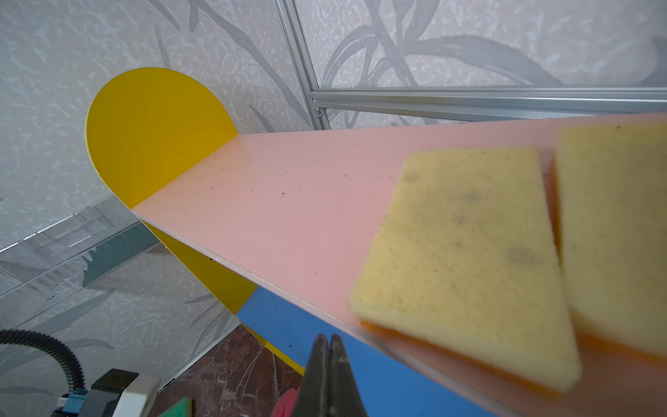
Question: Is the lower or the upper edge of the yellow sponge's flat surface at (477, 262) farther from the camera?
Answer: The upper edge

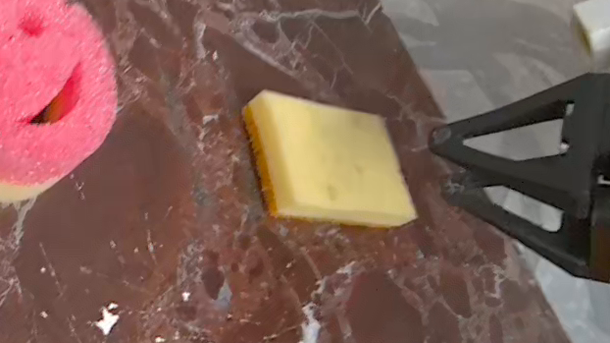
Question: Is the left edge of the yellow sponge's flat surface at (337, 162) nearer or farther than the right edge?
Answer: Nearer

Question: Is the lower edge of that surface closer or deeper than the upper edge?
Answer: Closer

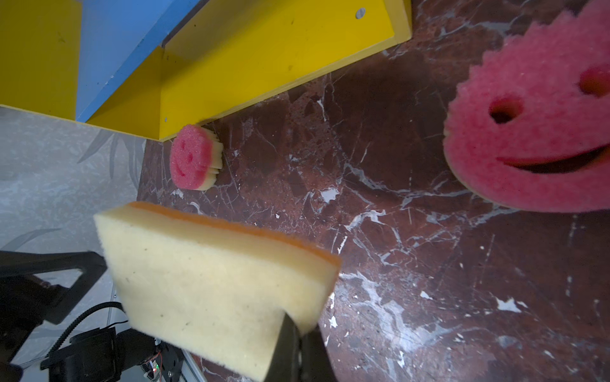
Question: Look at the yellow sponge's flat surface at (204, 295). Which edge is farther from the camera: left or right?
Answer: The left edge

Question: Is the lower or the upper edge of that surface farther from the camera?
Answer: The lower edge

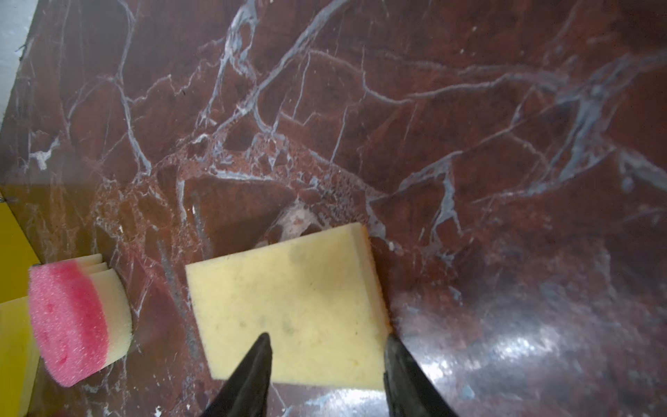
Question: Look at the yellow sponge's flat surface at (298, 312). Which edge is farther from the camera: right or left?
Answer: The left edge

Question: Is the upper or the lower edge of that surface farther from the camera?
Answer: The lower edge

